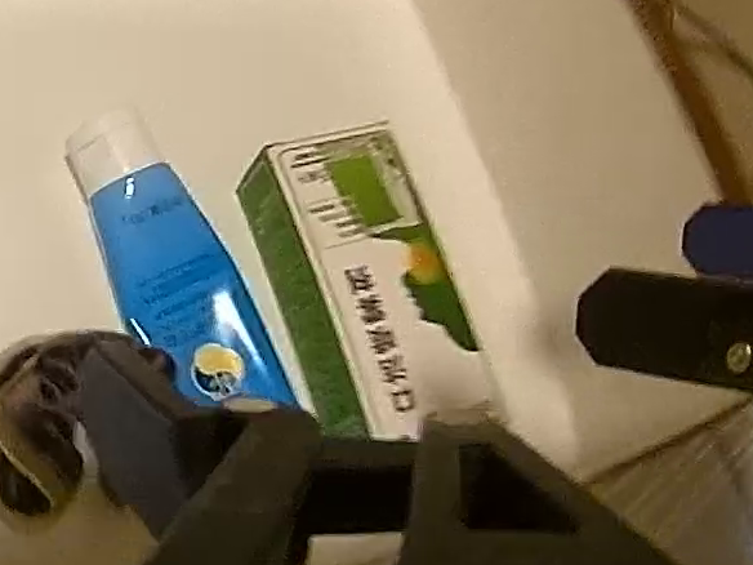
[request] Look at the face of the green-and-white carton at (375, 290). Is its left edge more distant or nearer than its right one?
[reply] nearer
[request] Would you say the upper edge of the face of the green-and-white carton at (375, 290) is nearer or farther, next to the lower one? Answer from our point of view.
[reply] farther
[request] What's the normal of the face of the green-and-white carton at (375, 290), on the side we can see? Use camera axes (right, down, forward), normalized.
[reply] [0.48, -0.37, -0.80]
